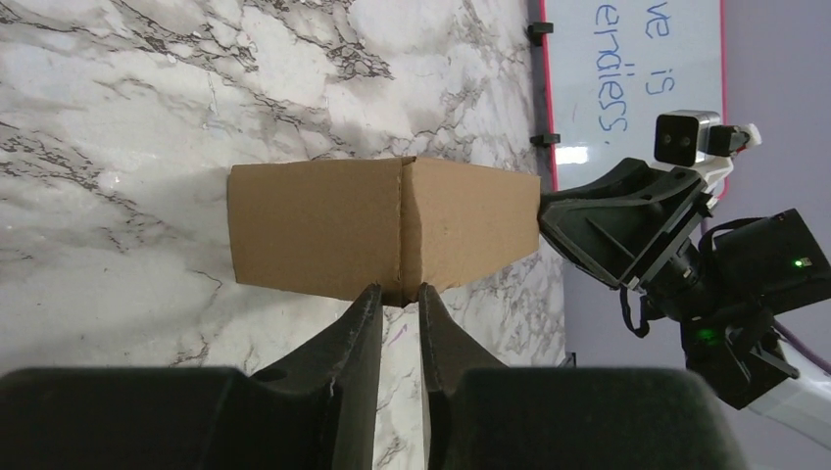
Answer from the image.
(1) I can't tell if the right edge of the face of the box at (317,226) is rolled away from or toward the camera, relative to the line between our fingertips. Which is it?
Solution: toward
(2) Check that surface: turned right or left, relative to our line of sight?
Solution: left
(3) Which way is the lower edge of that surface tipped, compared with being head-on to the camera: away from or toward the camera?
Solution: away
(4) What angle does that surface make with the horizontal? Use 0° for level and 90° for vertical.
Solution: 90 degrees
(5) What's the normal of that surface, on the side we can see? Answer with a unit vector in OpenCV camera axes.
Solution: x=-0.50, y=0.16, z=-0.85
